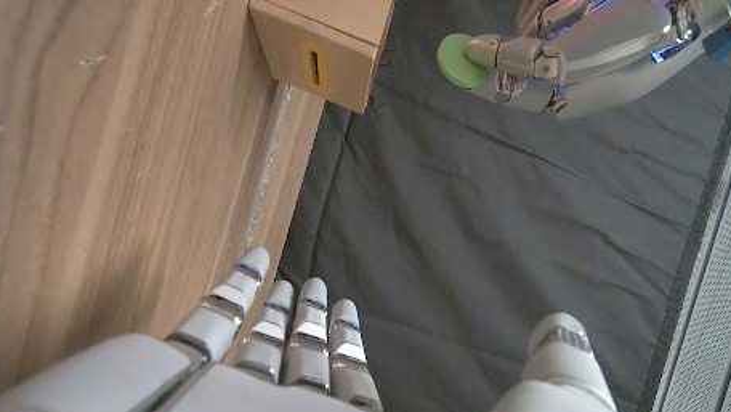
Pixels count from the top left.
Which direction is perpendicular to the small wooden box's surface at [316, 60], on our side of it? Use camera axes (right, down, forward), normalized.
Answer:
(-0.29, 0.93, -0.24)
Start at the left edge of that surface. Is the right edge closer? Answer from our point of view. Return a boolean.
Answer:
true
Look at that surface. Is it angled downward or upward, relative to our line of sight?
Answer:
down
